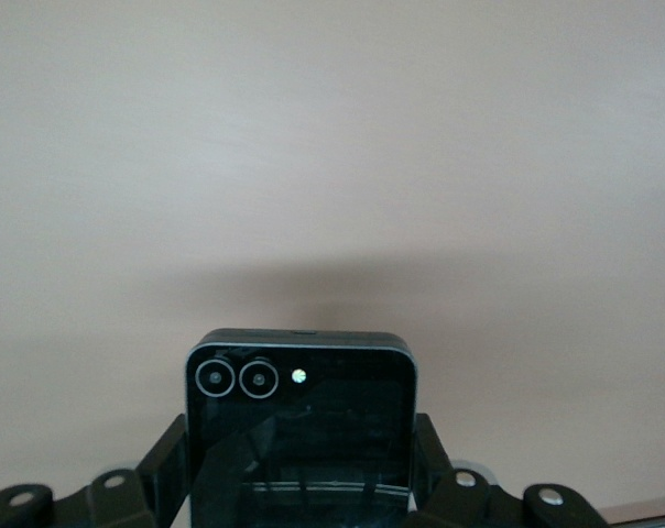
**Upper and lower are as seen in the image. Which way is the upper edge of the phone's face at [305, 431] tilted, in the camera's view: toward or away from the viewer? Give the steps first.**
Normal (right, down, forward): [0.03, 0.10, -0.99]
Result: toward the viewer

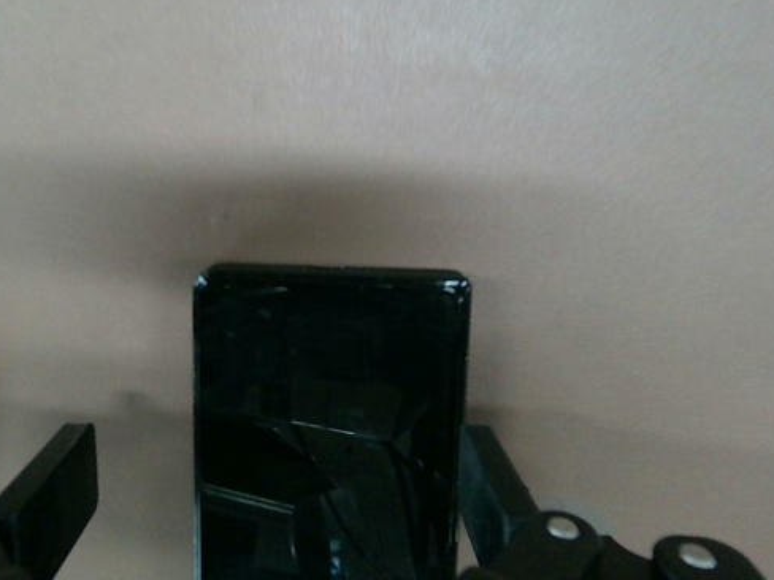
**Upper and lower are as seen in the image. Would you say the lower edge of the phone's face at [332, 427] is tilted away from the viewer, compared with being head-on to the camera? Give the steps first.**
Normal (right, down, forward): [0.03, 0.22, -0.98]
Result: yes

